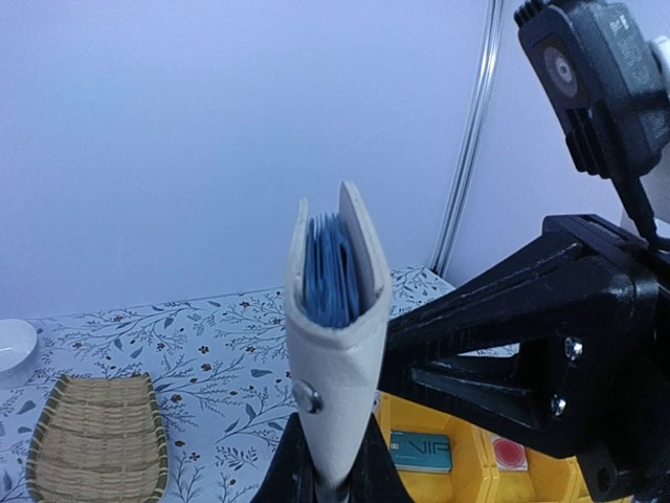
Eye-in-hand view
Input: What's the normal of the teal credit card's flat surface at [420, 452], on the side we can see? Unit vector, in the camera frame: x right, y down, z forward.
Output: x=0.14, y=-0.87, z=-0.48
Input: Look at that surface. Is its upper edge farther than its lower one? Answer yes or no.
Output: yes
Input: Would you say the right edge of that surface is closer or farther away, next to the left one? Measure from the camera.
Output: farther away
